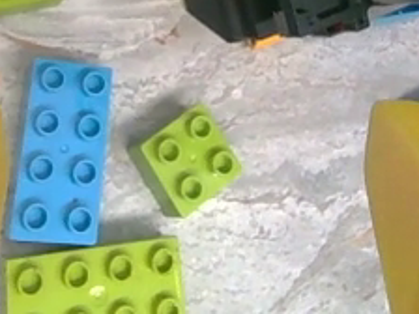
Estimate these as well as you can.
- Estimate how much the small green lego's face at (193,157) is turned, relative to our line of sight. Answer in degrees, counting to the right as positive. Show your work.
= Normal (right, down, forward): [0.35, -0.07, -0.93]
Result: 20
